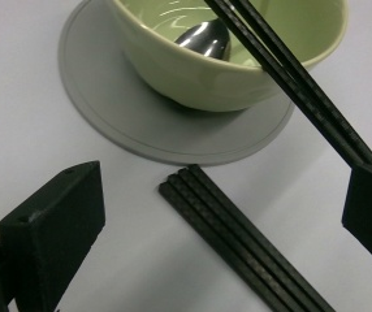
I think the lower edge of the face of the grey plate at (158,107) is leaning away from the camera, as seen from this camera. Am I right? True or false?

False.

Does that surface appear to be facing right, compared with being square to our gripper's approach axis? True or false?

True.

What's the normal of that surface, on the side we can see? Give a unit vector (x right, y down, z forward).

[0.17, -0.41, -0.89]

